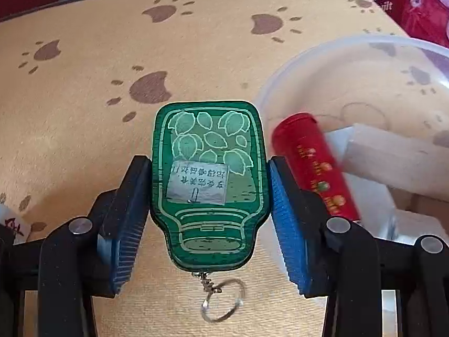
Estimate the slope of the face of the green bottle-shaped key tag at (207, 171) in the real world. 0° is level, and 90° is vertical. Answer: 13°
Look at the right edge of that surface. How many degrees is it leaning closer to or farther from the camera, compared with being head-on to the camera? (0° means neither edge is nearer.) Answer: 3° closer
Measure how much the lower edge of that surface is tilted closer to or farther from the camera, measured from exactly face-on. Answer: 21° closer
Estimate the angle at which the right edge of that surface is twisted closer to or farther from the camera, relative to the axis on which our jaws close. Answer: 2° closer
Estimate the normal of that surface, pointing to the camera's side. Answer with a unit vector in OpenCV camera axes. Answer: [0.00, -0.36, -0.93]
